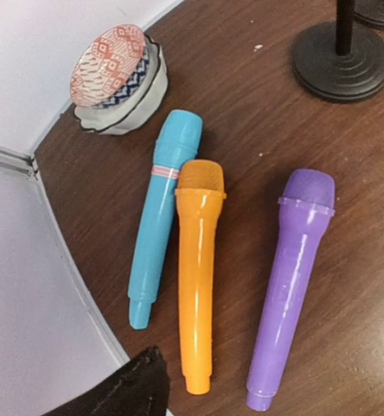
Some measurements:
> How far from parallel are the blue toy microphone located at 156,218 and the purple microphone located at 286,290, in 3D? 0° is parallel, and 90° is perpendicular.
2°
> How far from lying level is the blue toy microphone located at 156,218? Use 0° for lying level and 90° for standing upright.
5°
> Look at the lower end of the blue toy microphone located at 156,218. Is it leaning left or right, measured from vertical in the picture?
Left
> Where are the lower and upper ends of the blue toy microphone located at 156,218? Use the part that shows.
136,329 and 186,111
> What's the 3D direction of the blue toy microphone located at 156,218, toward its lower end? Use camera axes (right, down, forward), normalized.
x=-0.25, y=0.97, z=0.06
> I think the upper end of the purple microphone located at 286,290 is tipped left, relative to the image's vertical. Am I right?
No
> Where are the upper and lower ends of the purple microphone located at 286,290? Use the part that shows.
315,170 and 255,410
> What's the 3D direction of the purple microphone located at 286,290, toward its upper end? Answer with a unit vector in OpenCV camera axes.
x=0.22, y=-0.97, z=-0.06
